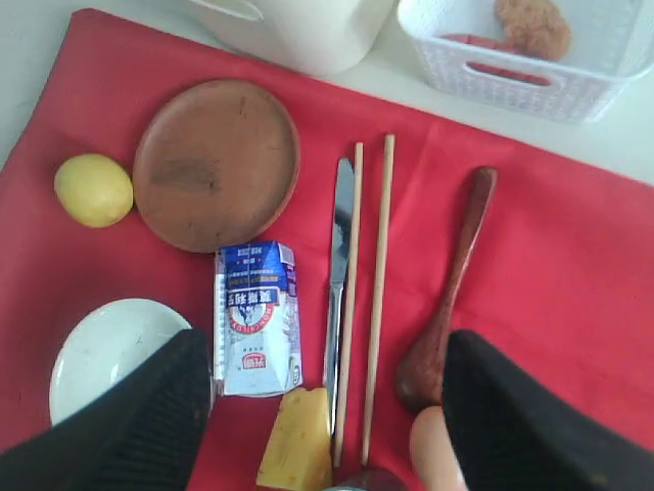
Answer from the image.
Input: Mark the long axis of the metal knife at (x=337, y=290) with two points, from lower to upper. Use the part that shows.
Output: (x=326, y=433) and (x=347, y=158)
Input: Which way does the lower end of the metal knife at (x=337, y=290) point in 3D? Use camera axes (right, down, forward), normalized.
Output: x=-0.08, y=0.98, z=-0.16
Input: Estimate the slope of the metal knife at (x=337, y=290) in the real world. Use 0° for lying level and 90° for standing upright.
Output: 2 deg
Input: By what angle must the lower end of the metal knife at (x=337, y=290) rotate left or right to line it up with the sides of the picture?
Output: turn it 4 deg right
